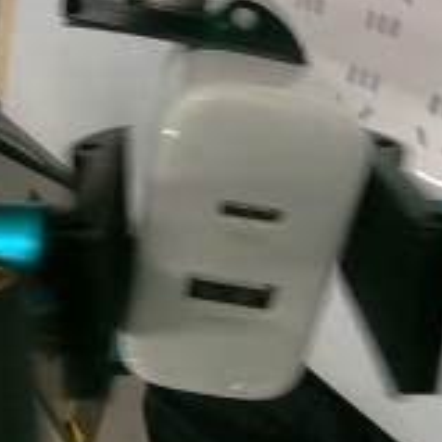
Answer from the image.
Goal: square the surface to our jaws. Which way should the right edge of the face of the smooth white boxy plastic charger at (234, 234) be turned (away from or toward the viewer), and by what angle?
Turn it 1° away from the viewer.
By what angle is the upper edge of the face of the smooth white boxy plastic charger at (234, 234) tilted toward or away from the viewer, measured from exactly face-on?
26° toward.
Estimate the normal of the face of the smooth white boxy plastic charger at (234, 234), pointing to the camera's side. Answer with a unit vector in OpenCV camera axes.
(0.06, 0.42, -0.90)
